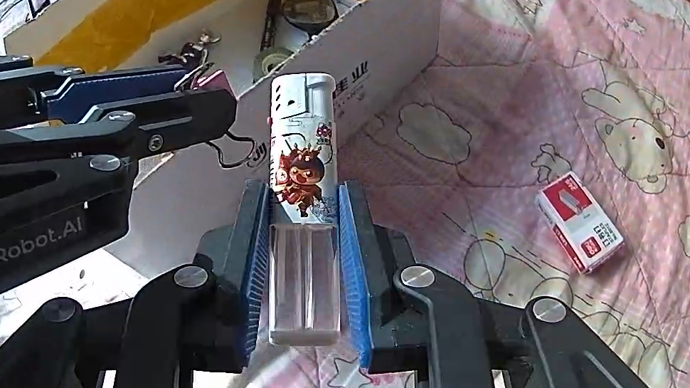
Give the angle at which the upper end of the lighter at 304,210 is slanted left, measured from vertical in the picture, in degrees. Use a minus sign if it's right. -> 0
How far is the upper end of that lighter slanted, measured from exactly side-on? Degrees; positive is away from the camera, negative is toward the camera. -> 7
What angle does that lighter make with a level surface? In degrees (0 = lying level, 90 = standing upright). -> 19 degrees
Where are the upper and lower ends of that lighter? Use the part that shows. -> 305,74 and 304,345
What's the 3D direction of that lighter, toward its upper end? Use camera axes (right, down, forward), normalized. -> (-0.02, -0.99, 0.14)
